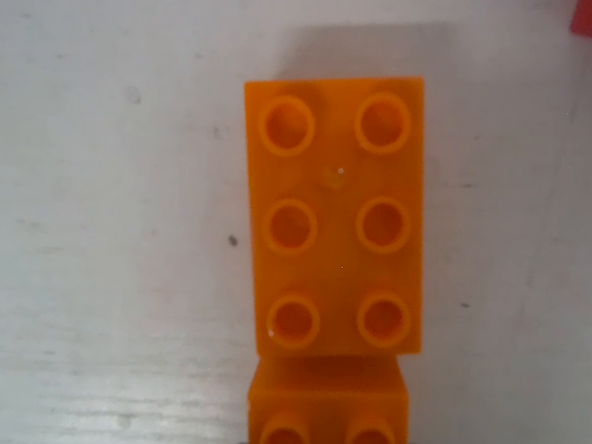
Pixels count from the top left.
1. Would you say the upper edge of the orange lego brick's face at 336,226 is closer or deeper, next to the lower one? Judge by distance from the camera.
Closer.
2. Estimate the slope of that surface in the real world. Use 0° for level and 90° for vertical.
0 degrees.
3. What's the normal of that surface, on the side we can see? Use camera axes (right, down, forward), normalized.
x=-0.05, y=0.14, z=-0.99
